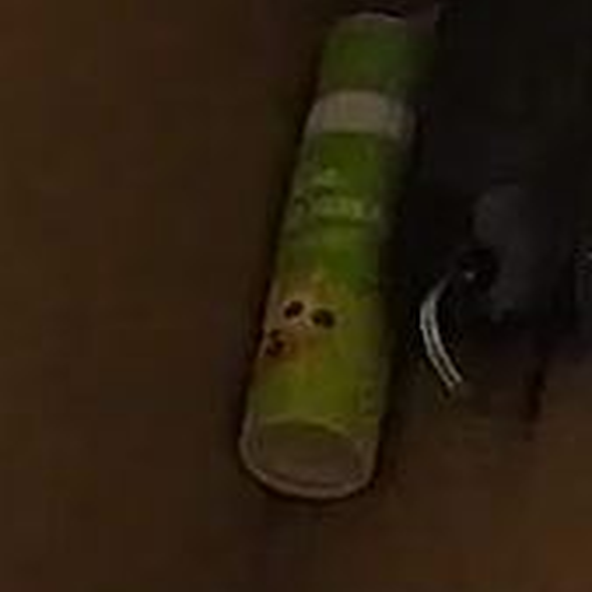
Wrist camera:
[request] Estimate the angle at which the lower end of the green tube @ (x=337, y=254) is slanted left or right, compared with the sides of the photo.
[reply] 9° left.
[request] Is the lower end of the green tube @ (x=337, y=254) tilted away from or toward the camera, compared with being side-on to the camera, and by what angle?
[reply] 36° toward the camera.
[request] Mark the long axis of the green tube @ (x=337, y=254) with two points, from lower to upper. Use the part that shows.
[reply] (x=296, y=497) and (x=374, y=10)
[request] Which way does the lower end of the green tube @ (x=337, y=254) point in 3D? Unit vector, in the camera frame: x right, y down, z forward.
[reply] [-0.15, 0.81, -0.57]
